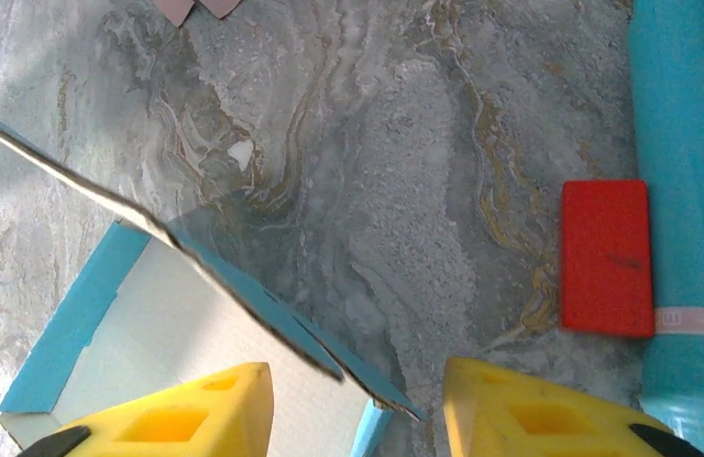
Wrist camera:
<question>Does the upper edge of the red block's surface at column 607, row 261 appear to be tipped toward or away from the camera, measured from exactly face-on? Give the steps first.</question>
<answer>Normal (right, down, forward): x=-0.37, y=-0.26, z=-0.89
Result: Away.</answer>
